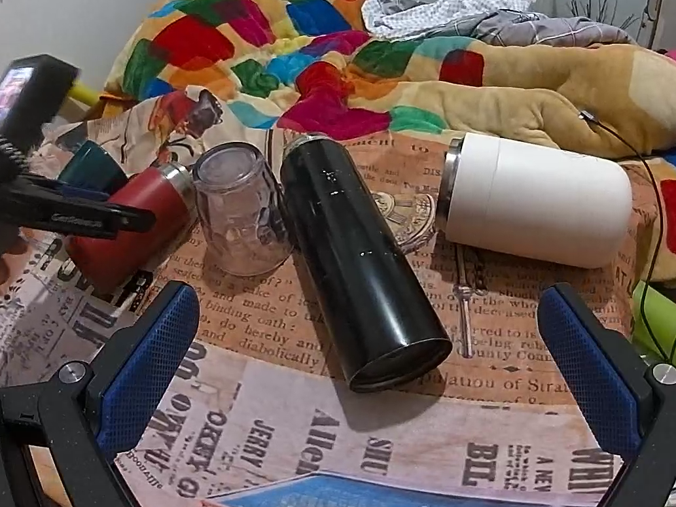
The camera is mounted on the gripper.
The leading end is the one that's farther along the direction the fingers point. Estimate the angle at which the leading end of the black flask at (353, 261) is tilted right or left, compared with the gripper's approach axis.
Left by 22°.
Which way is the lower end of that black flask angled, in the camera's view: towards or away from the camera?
Towards the camera.
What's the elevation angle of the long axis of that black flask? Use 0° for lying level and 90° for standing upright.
0°.
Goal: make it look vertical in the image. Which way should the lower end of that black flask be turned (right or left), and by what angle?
Turn it left by 24°.
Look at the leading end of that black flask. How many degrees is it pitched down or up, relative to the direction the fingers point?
Up by 25°.
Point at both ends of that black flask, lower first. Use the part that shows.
(409, 382) and (301, 138)
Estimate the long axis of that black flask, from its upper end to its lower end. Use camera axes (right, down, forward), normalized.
[0.30, 0.73, -0.61]
